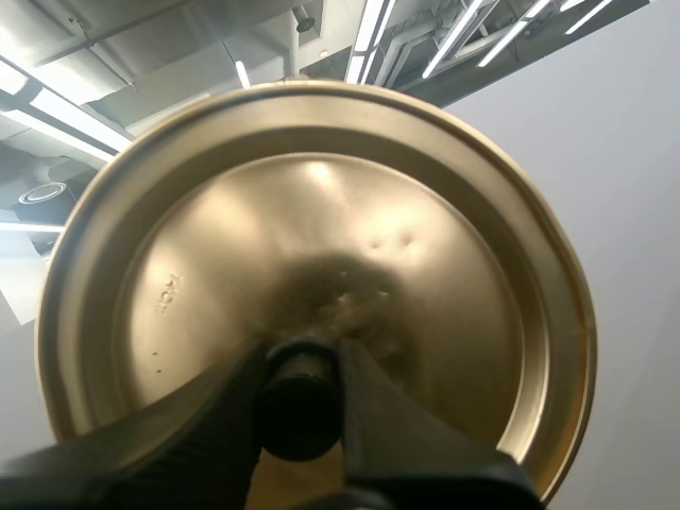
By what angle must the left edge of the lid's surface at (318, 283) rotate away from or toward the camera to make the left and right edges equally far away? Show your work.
Normal (right, down, forward): x=-0.03, y=0.03, z=-1.00
Result: Turn it 5 deg toward the camera.

